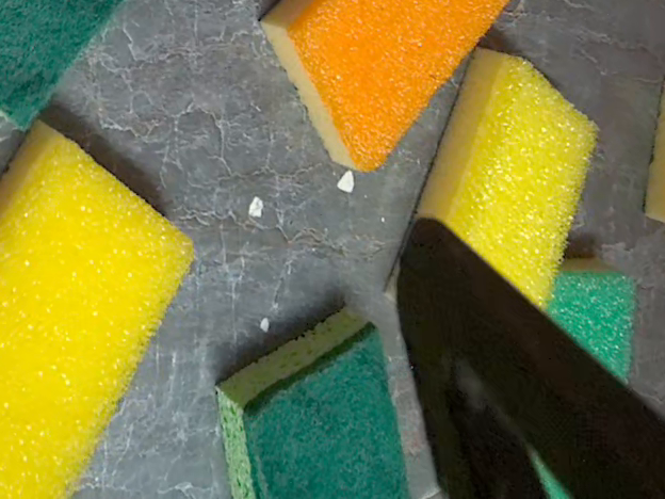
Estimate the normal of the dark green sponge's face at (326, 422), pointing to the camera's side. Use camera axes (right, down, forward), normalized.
[0.69, 0.30, -0.66]
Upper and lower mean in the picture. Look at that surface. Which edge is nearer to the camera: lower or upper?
upper
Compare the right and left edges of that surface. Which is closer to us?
left
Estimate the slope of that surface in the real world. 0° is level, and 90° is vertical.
2°
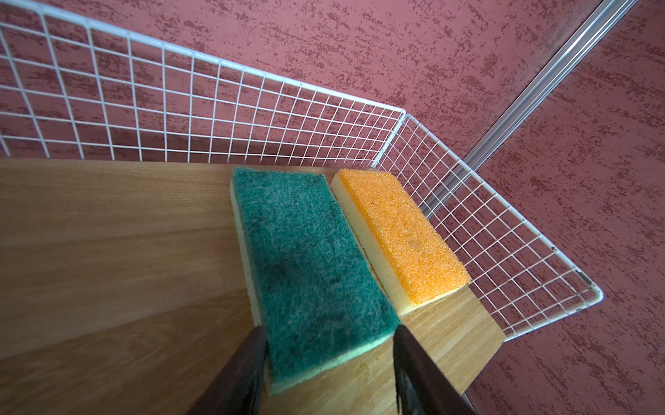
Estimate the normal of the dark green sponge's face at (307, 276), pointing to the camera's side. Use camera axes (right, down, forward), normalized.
[0.39, -0.68, -0.62]
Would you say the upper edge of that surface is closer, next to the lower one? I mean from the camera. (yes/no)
no
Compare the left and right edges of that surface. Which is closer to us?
left
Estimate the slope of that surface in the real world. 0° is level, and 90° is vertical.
2°
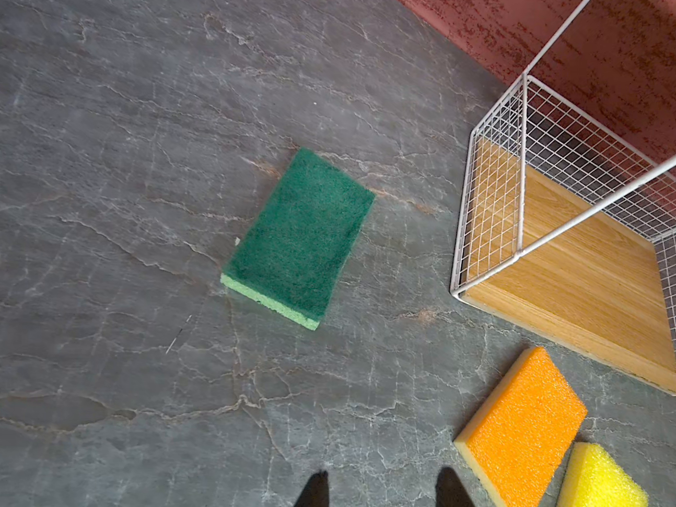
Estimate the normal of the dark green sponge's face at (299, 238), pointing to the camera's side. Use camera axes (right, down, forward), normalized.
[0.33, -0.41, -0.85]
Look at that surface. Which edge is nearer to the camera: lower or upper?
lower
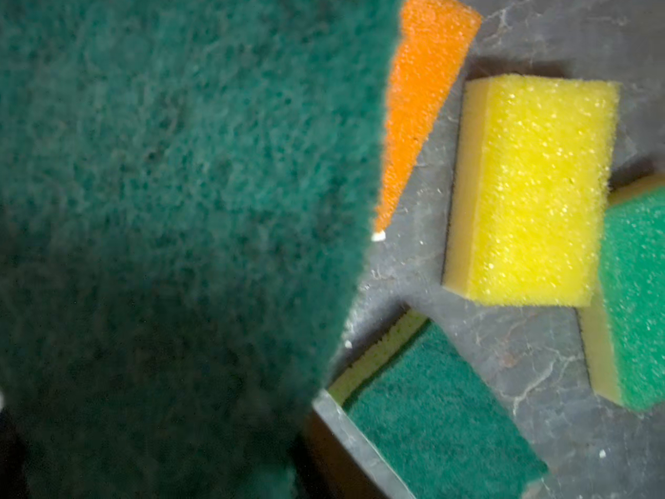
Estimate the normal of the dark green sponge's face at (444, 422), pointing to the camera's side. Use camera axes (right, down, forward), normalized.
[0.51, 0.22, -0.83]
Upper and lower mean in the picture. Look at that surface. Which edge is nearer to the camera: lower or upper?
upper
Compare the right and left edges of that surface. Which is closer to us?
left
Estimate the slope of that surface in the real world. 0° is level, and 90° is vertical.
1°
